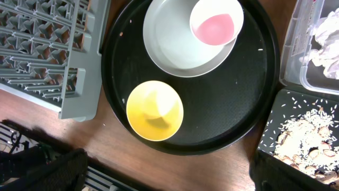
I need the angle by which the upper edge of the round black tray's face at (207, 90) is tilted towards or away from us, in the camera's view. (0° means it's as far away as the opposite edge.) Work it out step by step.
Normal (right, down, forward): [-0.27, 0.10, -0.96]
Result: 4° towards

